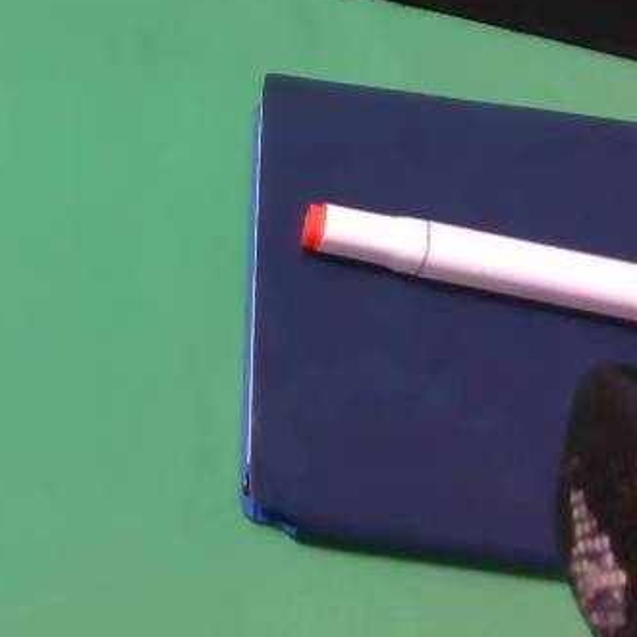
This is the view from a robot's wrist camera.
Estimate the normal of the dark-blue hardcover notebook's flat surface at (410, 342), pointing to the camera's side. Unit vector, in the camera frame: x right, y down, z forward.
[0.23, -0.38, -0.90]
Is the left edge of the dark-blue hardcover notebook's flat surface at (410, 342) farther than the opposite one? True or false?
False.
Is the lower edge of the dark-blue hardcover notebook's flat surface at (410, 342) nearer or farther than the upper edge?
Nearer.
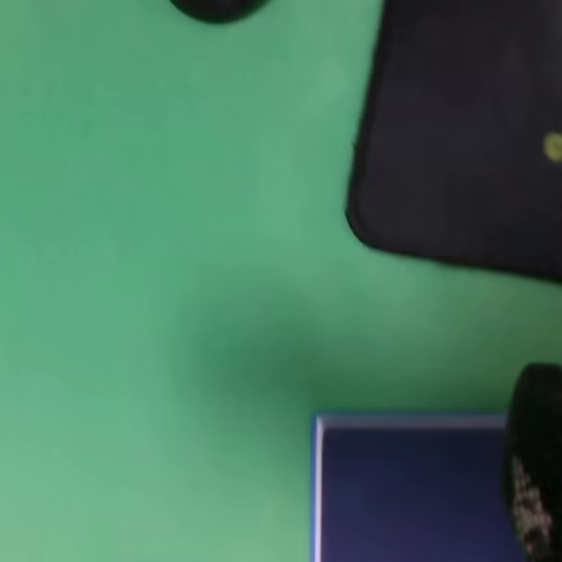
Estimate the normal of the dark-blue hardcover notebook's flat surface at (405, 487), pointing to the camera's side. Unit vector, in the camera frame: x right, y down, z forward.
[0.18, 0.22, -0.96]
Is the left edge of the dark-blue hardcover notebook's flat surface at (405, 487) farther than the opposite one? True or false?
False.
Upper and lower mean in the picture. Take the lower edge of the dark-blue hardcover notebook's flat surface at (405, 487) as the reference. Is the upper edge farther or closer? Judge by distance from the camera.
Closer.
